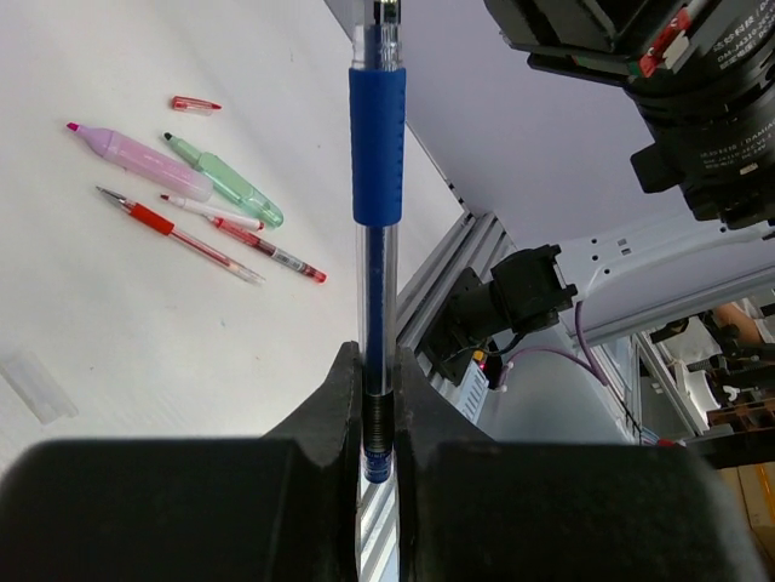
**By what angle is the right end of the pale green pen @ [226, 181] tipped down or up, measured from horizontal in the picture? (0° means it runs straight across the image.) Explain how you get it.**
Ends: right [281, 225]; left [166, 132]
Result: 39 deg down

